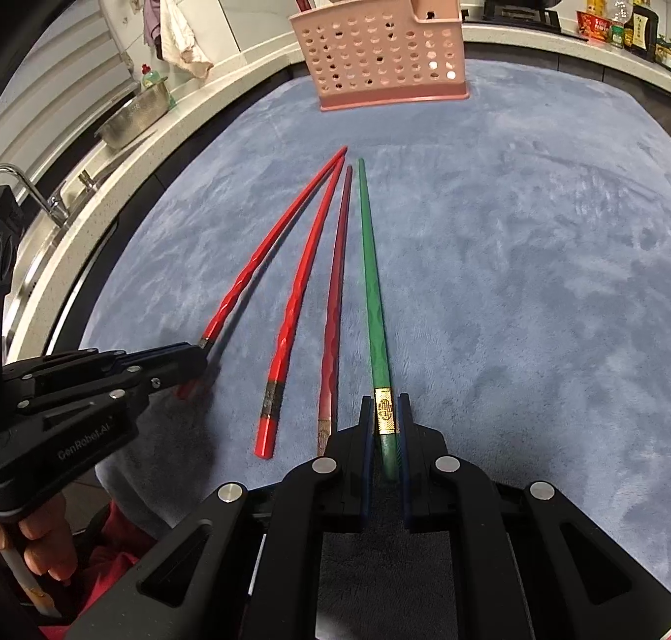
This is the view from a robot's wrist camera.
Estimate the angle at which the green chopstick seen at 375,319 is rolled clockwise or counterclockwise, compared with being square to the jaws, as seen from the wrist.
8 degrees CCW

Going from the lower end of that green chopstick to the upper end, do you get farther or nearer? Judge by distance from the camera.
farther

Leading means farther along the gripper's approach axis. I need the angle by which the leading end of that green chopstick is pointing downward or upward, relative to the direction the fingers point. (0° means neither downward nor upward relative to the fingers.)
46 degrees up

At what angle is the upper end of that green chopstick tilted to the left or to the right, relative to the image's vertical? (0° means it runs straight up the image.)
5 degrees left

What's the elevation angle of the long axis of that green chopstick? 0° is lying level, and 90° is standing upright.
2 degrees

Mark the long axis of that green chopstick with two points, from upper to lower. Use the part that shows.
361,158 and 391,481

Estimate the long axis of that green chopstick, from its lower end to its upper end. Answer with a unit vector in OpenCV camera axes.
x=-0.01, y=-0.85, z=0.53

